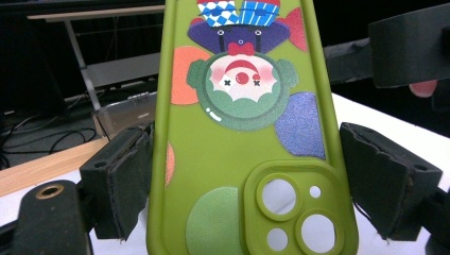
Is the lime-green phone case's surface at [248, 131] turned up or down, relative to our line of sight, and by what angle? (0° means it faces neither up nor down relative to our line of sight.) 19 degrees up
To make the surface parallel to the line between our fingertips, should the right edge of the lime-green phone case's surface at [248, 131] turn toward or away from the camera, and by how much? turn it 1 degree toward the camera
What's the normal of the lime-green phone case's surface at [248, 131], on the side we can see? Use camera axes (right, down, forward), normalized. (0.01, -0.34, -0.94)
